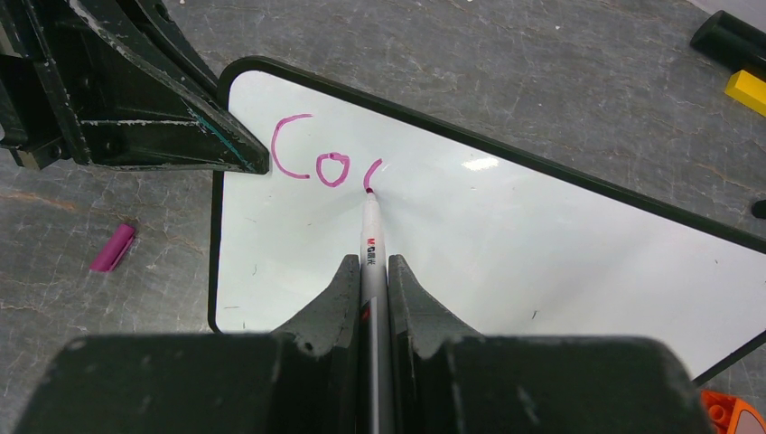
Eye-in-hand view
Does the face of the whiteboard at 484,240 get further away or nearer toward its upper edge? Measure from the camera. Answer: Nearer
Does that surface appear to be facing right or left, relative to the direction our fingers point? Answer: Left
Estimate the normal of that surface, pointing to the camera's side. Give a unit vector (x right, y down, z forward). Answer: x=-0.18, y=0.58, z=-0.79
